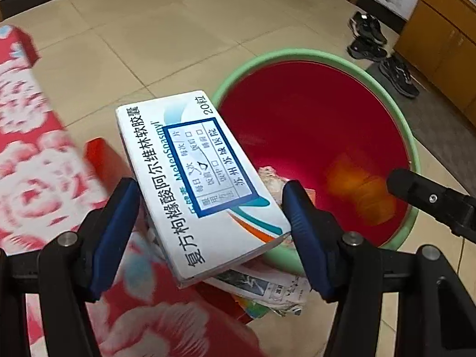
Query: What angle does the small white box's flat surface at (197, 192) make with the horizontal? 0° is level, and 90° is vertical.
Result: 3°
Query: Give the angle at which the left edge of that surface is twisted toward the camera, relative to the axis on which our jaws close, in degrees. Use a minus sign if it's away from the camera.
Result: 8
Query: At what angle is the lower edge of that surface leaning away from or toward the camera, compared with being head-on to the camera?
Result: 26° toward
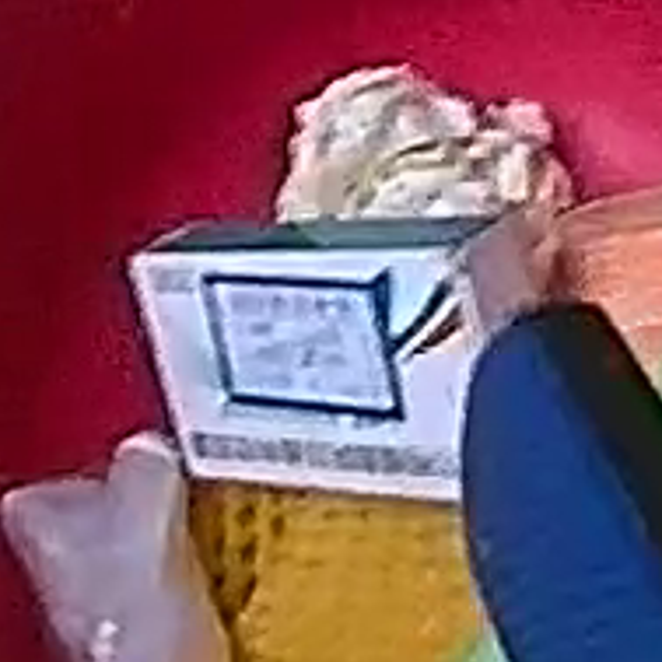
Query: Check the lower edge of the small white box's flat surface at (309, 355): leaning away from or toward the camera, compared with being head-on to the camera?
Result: away
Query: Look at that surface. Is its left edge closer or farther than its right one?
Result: farther
